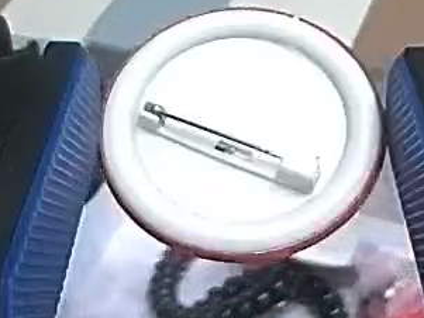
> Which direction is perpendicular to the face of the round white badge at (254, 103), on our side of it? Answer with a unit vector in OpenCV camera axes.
x=-0.11, y=-0.37, z=-0.92
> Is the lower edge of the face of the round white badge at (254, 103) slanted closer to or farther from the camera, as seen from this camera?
Closer
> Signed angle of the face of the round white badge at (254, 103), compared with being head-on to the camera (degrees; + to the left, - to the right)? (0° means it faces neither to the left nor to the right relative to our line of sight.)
4
